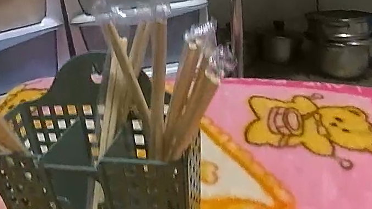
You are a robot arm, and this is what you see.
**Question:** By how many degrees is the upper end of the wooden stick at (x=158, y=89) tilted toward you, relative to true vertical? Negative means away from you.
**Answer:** -1

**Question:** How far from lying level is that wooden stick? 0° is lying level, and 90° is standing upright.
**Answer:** 83°

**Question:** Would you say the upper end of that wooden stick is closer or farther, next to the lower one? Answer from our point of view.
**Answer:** closer

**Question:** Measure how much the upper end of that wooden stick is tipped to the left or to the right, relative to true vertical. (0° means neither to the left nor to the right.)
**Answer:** 7° right

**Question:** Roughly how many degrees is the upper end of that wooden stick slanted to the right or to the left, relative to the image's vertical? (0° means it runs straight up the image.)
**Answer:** 1° right

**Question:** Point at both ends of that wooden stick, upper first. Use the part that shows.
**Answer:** (x=159, y=20) and (x=156, y=159)

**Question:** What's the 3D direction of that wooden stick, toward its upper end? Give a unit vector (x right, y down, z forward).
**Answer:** x=0.06, y=-0.92, z=-0.39

